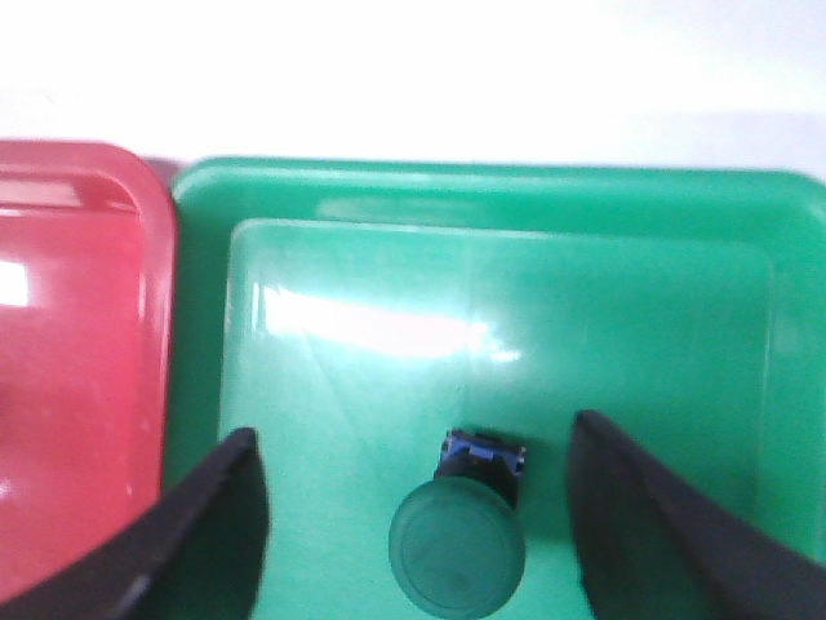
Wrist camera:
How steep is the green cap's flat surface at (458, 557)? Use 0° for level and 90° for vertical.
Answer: 3 deg.
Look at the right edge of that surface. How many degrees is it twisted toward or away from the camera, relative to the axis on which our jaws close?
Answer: 12 deg toward.
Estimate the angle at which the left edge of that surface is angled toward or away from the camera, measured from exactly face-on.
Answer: 9 deg away.
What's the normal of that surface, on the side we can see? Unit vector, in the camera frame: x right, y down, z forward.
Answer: (-0.22, -0.02, -0.98)
